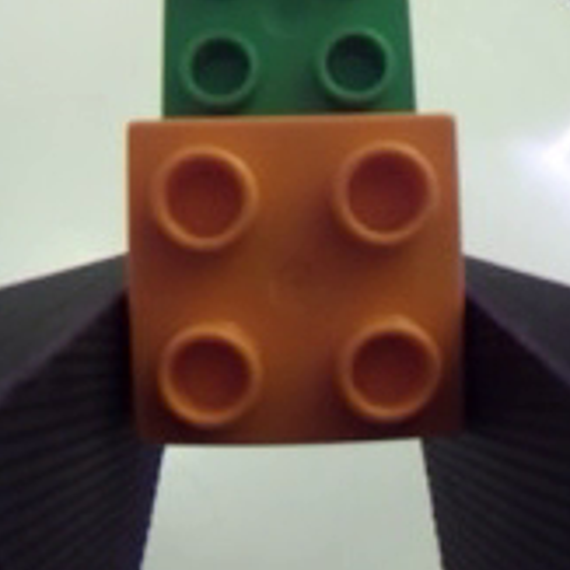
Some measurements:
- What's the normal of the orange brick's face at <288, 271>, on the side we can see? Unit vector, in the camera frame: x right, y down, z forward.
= [0.04, 0.13, -0.99]
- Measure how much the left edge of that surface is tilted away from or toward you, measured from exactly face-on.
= Toward by 2°
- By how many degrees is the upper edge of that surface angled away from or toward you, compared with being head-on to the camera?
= Toward by 7°
